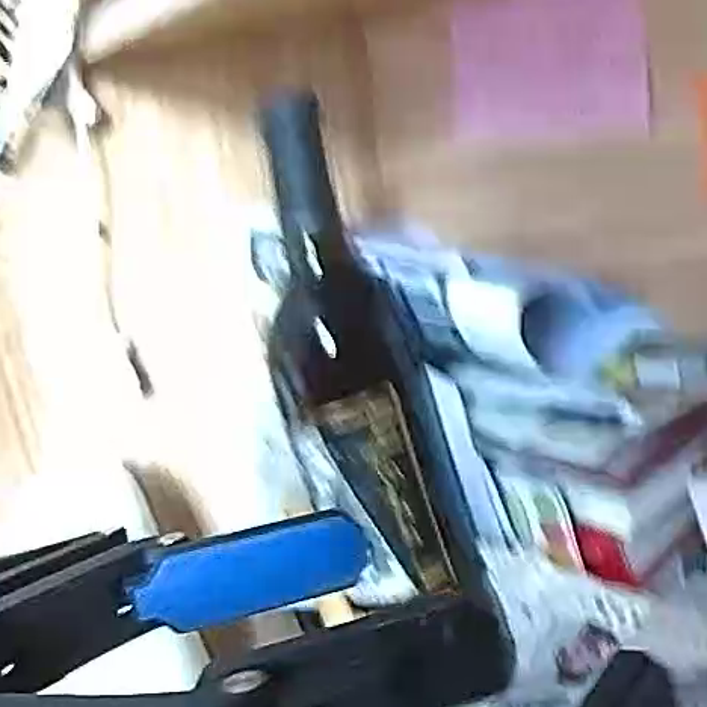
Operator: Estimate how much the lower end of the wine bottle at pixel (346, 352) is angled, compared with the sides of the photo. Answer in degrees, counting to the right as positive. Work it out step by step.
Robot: Ends: lower (447, 599); upper (275, 96)
Result: 19
